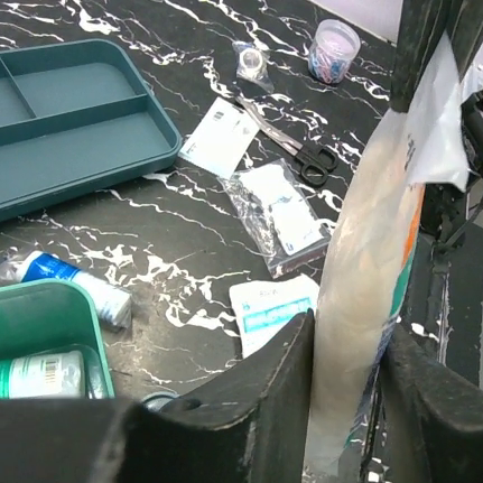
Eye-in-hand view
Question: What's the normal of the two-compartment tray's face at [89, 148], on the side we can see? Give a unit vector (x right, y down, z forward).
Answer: x=0.19, y=-0.45, z=-0.87

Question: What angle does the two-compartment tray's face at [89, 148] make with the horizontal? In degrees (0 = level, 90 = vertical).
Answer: 0°

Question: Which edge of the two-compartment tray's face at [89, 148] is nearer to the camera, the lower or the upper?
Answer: the lower edge

